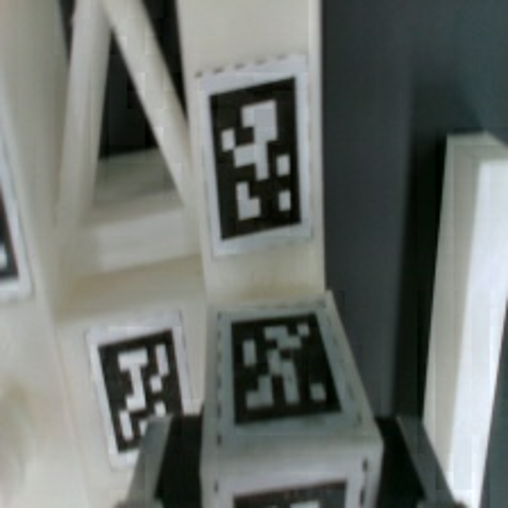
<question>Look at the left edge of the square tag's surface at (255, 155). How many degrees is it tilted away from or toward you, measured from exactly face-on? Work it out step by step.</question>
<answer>Normal (right, down, forward): x=0.00, y=0.35, z=-0.94
Result: 0°</answer>
